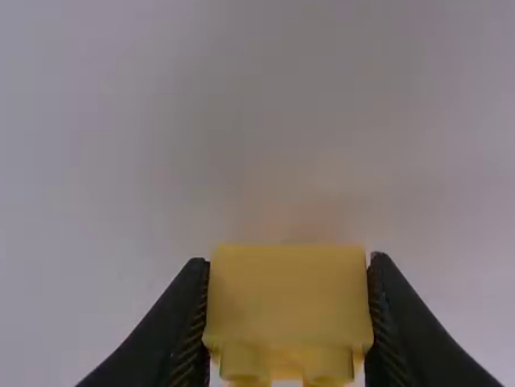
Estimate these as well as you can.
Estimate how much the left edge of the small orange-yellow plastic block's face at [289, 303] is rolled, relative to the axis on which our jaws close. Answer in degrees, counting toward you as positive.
-3
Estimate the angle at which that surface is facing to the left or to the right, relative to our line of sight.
3° left.
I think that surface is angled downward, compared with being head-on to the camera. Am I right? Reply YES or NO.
NO
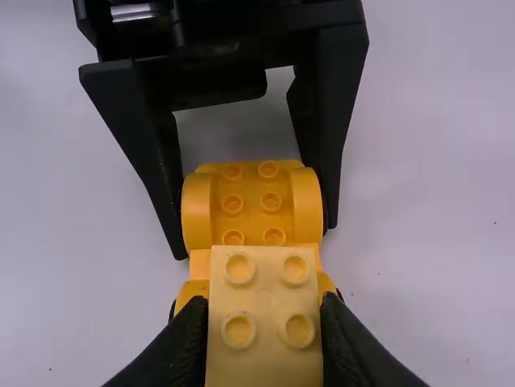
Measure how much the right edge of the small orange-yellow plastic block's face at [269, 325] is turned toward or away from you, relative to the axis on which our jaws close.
4° away.
